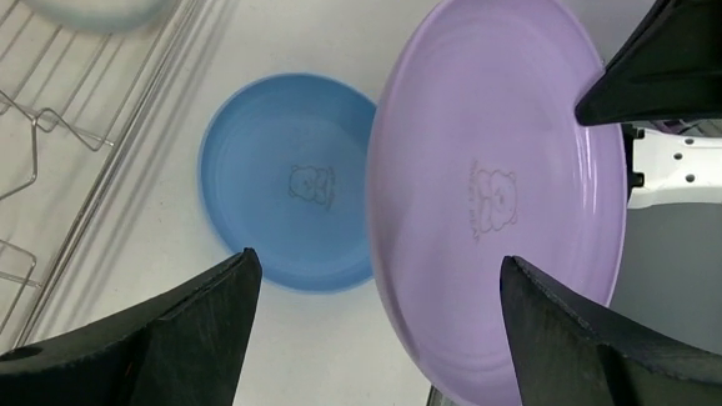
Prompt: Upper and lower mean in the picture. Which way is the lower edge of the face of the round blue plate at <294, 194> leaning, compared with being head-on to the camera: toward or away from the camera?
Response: toward the camera

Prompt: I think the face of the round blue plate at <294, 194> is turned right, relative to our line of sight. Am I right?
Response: yes

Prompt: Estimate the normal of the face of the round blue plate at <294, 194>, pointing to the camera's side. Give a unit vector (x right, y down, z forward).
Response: [0.43, -0.22, -0.88]

